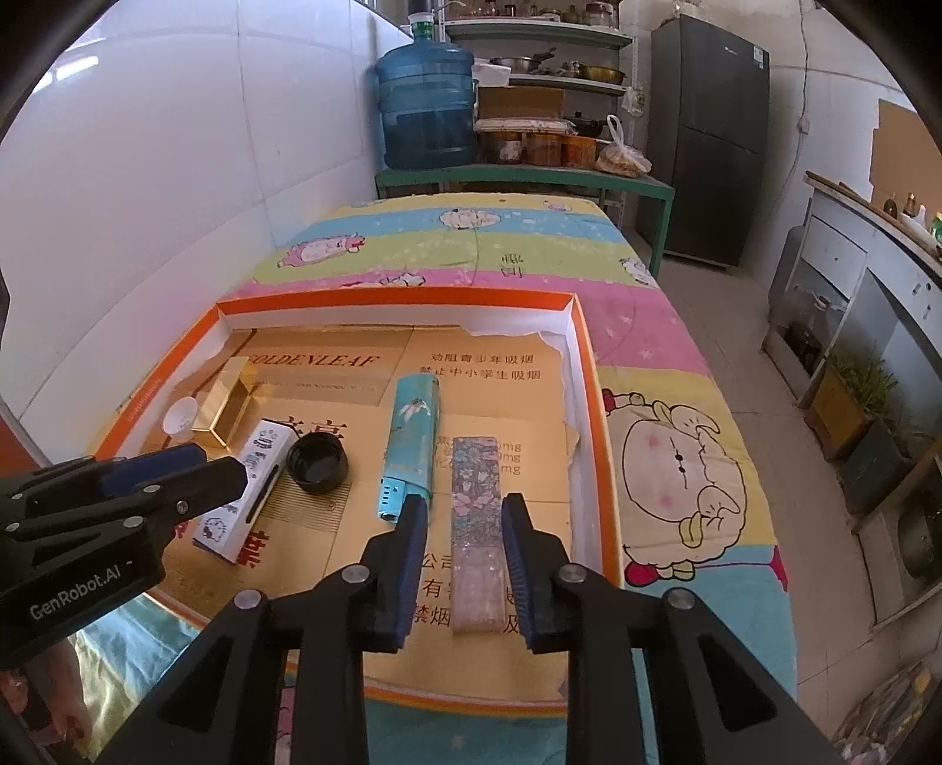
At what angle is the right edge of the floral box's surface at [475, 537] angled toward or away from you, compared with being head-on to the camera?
toward by 2 degrees
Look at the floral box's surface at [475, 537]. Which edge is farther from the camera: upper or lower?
upper
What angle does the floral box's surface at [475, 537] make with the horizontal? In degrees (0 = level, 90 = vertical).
3 degrees
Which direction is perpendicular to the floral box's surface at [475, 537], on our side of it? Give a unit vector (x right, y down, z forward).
[-0.05, -0.72, -0.70]
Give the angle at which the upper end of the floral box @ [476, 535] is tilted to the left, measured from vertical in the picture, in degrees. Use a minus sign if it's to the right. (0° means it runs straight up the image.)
1
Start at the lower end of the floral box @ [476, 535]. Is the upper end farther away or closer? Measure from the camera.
farther away
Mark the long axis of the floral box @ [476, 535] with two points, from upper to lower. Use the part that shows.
[474, 436] and [477, 633]
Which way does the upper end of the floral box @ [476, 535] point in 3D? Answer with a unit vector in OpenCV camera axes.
[-0.01, -0.70, 0.71]
